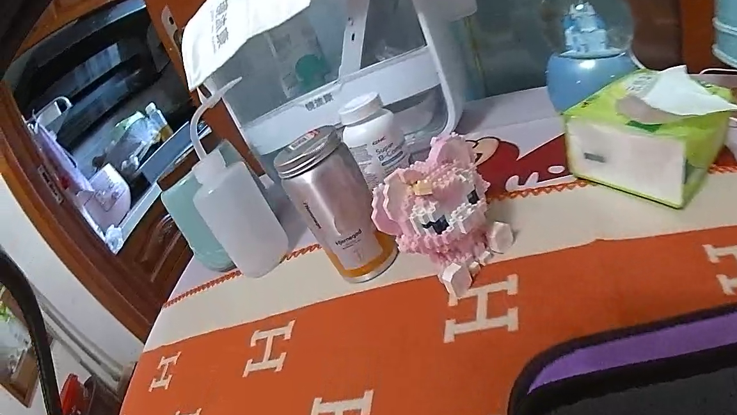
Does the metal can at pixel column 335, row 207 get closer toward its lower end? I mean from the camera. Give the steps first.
Ends: lower column 373, row 277; upper column 300, row 136
Axis, upper to lower (right, down, forward): [0.41, 0.82, 0.40]
Result: No.
